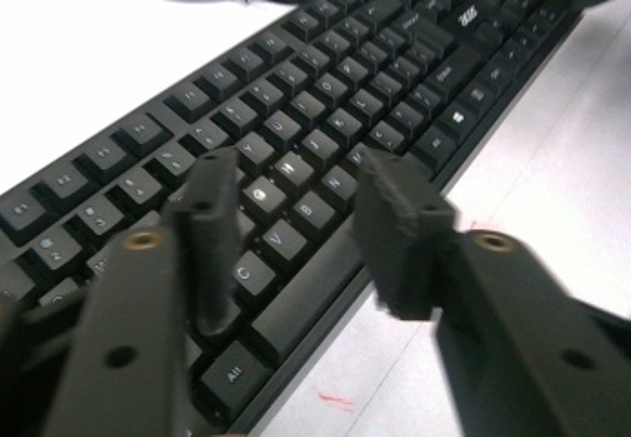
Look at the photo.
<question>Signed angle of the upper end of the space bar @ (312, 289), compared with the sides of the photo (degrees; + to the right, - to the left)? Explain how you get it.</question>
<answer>Ends: upper (363, 228); lower (260, 351)
Result: 40</answer>
